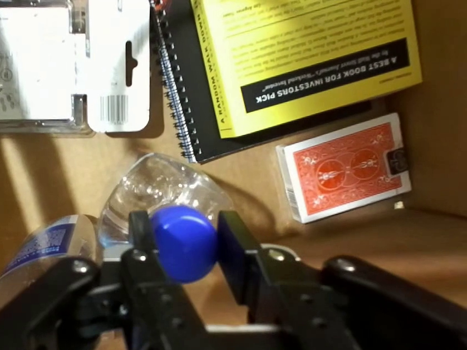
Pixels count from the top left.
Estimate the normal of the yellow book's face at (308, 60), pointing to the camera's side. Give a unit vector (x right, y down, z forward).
x=0.28, y=0.09, z=-0.96
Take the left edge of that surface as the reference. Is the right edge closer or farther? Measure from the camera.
farther
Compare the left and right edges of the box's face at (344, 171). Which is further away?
the right edge
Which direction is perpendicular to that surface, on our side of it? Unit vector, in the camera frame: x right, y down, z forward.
x=0.28, y=0.11, z=-0.95
